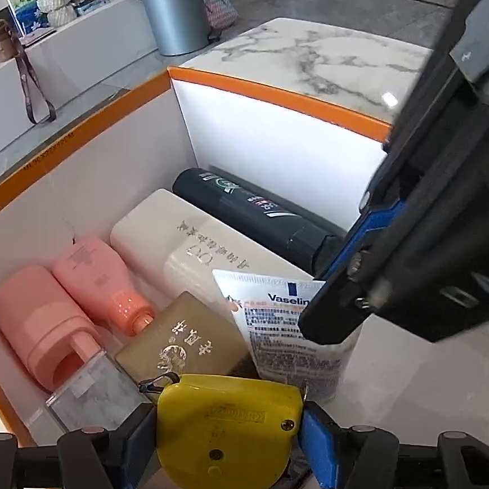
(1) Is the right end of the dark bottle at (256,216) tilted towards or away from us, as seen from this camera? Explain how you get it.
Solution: Ends: right (333,260); left (179,174)
Axis, left to right (right, down, forward): (0.73, 0.45, -0.52)
Result: Towards.
